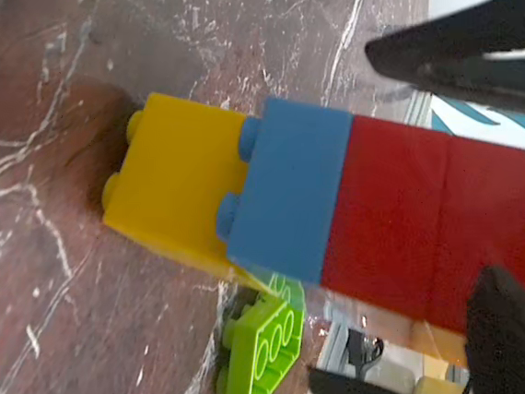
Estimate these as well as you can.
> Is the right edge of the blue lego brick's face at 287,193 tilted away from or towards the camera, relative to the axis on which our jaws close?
towards
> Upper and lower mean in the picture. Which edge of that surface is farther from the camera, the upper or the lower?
upper
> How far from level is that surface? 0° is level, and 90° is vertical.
90°
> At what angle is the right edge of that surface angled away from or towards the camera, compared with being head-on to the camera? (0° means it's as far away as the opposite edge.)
towards by 14°
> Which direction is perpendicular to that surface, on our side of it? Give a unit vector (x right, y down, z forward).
(-0.27, -0.22, -0.94)
